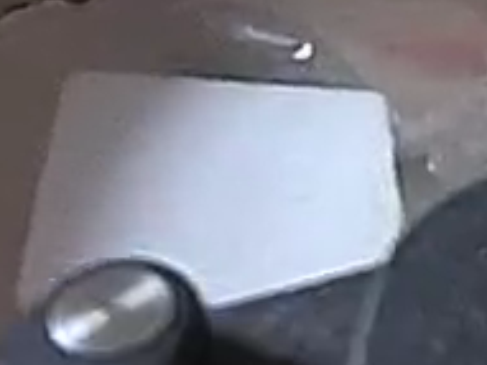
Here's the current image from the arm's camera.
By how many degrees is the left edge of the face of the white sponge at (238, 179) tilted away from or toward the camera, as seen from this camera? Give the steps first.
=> Normal (right, down, forward): x=-0.02, y=-0.76, z=-0.65
Result: away by 2 degrees
